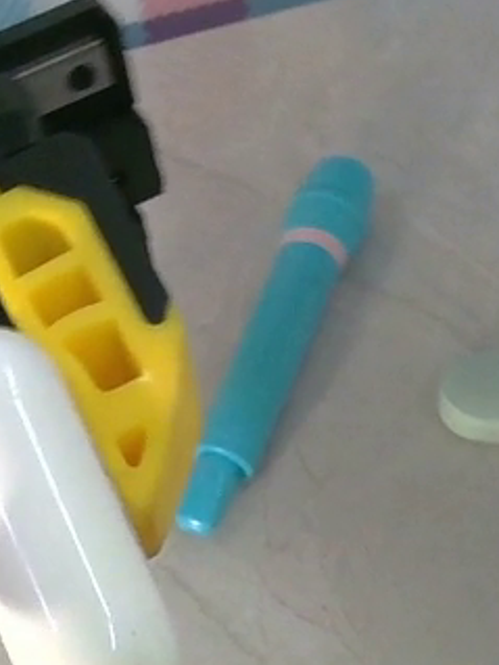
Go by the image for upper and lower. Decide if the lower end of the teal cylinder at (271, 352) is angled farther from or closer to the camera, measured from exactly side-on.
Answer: Closer.
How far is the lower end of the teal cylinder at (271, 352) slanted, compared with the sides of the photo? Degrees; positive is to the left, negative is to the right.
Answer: 23
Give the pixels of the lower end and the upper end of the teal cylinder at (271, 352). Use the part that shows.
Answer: (193, 534) and (354, 159)
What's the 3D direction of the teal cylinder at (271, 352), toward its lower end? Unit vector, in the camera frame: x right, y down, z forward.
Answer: x=-0.34, y=0.78, z=-0.53
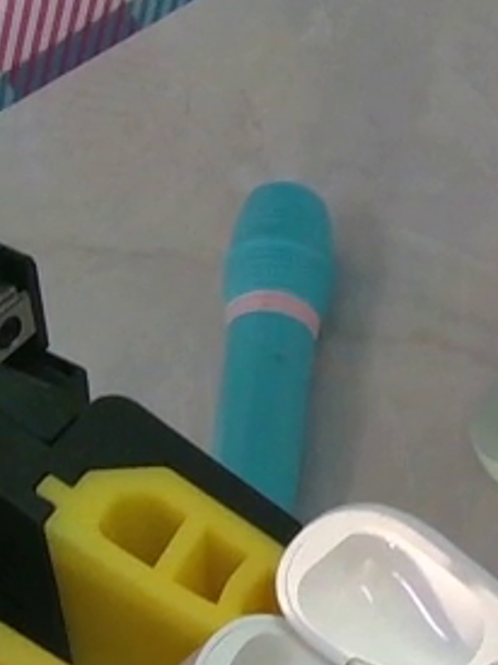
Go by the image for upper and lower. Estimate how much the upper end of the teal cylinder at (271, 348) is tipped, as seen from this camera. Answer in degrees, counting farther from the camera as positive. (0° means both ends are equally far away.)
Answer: 30
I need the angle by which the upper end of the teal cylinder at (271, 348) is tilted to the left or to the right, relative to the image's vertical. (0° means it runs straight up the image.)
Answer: 6° right.
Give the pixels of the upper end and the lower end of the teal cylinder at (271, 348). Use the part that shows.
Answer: (288, 181) and (255, 508)
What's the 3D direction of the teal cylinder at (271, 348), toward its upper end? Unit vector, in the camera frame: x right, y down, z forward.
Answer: x=0.11, y=-0.86, z=0.50
